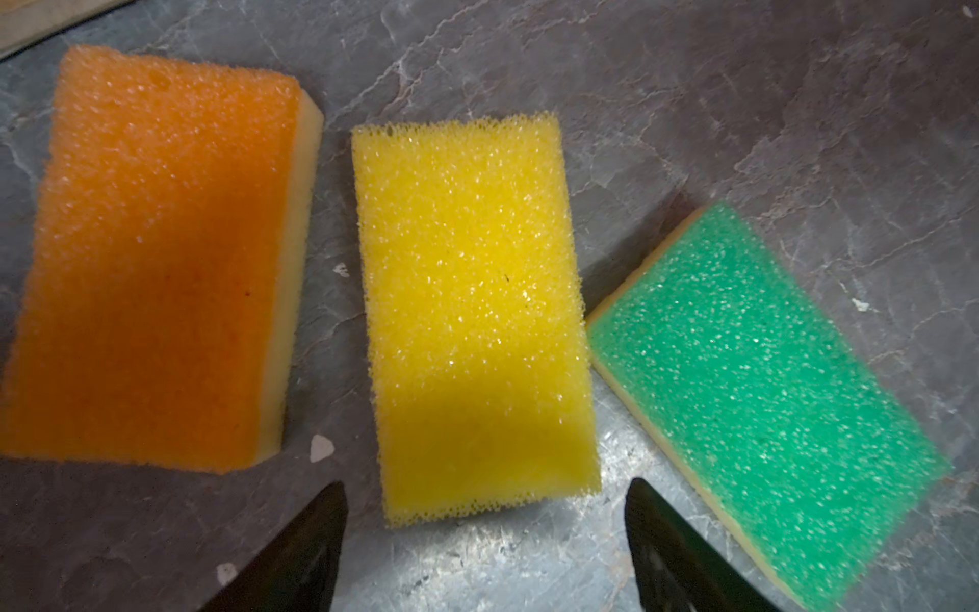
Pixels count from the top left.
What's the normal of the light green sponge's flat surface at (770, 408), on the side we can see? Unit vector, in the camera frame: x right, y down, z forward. x=0.08, y=-0.06, z=-1.00
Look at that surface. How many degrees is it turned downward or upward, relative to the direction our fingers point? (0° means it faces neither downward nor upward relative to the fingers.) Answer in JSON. {"direction": "up", "degrees": 30}
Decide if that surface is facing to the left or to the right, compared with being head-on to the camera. right
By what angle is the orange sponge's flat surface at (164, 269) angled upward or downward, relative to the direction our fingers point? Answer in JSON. {"direction": "up", "degrees": 31}
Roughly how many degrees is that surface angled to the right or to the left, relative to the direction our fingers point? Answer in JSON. {"direction": "right", "degrees": 5}
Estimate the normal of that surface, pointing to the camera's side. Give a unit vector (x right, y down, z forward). x=0.10, y=-0.07, z=-0.99
